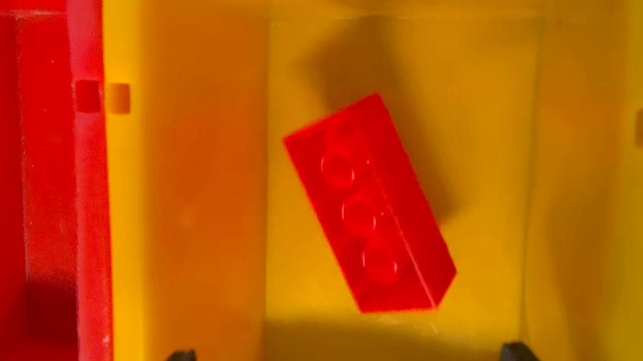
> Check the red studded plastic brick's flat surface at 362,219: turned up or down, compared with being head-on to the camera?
Down.
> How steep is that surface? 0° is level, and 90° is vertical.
4°.
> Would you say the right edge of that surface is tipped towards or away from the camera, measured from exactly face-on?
Towards.
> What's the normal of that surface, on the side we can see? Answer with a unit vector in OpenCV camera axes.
x=-0.31, y=0.25, z=-0.92
